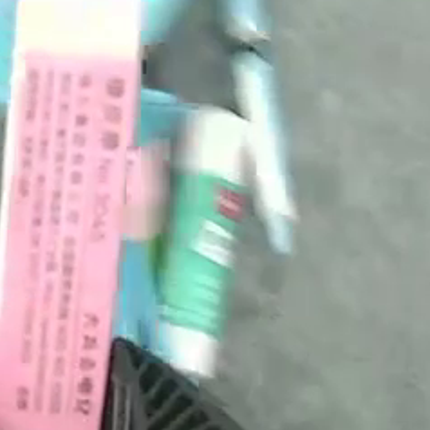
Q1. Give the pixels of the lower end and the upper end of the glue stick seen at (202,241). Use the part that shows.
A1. (185,375) and (218,108)

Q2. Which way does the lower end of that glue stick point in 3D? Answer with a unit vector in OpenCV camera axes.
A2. [-0.11, 0.97, -0.21]

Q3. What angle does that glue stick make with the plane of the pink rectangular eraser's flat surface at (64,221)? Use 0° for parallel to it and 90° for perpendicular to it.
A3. 17 deg

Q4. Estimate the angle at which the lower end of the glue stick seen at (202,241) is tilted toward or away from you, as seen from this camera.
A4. 10 deg toward me

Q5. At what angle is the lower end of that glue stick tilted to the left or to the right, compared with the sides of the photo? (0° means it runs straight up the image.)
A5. 7 deg to the left

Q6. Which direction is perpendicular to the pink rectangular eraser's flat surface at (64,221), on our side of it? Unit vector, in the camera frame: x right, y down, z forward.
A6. [0.15, 0.10, -0.98]

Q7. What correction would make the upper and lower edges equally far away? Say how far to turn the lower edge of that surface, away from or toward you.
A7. turn it 6 deg toward me

